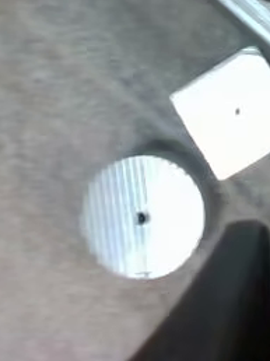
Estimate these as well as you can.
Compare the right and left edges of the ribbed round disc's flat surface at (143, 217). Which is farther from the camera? Left
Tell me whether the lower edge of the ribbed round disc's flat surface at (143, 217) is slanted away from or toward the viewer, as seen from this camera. Away
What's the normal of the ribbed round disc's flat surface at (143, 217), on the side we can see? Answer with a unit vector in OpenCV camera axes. (-0.30, 0.14, -0.94)
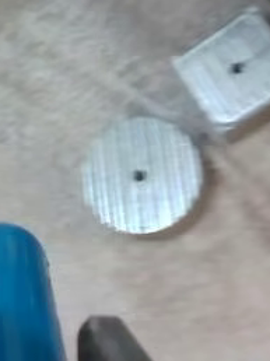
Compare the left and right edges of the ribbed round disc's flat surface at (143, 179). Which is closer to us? Right
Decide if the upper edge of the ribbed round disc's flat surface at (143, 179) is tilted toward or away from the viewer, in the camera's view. Away
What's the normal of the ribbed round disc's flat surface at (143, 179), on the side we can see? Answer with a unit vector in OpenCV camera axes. (-0.24, -0.18, -0.95)
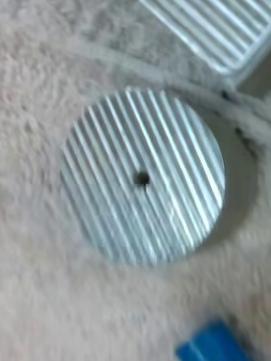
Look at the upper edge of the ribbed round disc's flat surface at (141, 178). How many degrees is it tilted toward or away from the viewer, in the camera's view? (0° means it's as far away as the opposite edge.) 2 deg toward
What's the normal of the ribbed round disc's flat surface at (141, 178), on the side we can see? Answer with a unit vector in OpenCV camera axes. (-0.46, 0.04, -0.89)
